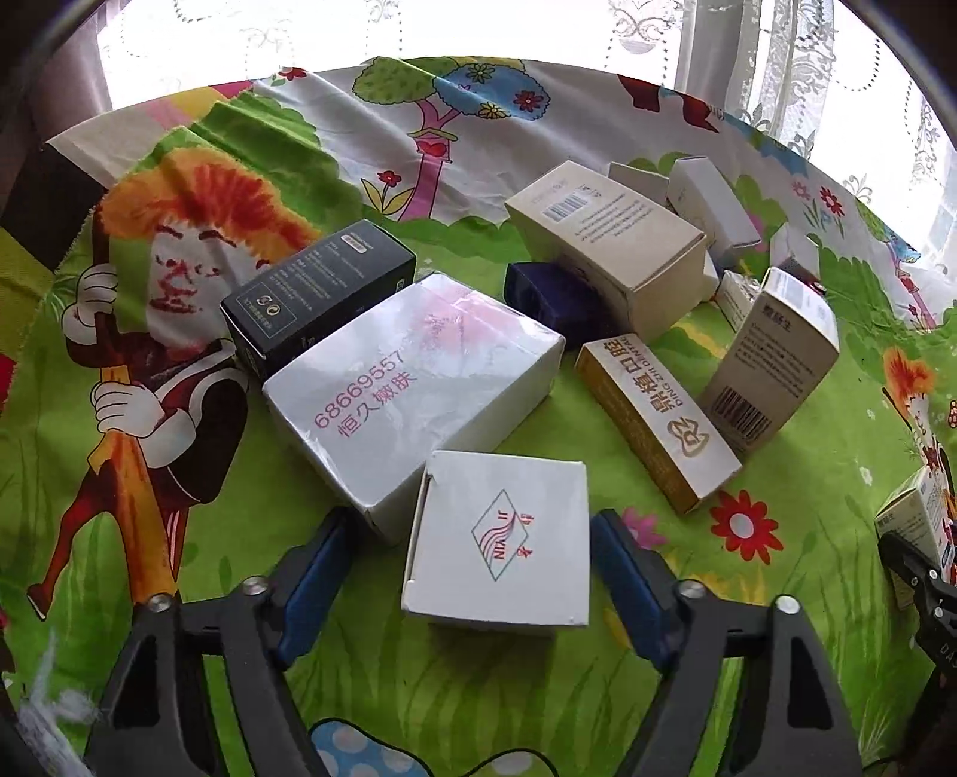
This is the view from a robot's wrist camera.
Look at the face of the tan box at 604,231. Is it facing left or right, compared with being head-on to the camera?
left
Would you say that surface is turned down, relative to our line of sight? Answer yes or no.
no
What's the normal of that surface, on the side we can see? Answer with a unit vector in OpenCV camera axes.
(-0.38, -0.38, -0.84)
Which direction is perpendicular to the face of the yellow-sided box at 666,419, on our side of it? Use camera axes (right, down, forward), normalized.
(0.01, -0.62, -0.79)
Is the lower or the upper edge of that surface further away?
the upper edge
